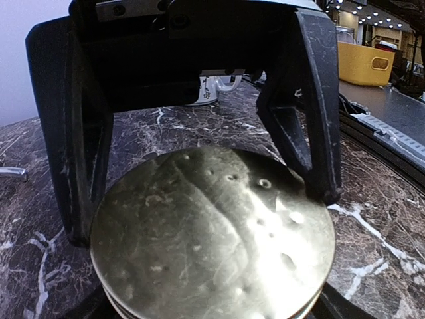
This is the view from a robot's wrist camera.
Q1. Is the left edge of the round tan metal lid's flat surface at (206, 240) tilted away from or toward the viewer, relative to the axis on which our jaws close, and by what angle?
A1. 2 degrees toward

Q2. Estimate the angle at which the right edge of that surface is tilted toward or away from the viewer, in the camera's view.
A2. 1 degree away

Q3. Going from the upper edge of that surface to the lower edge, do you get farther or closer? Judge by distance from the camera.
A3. closer

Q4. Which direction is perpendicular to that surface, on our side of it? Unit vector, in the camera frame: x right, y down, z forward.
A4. (0.03, -0.77, -0.64)

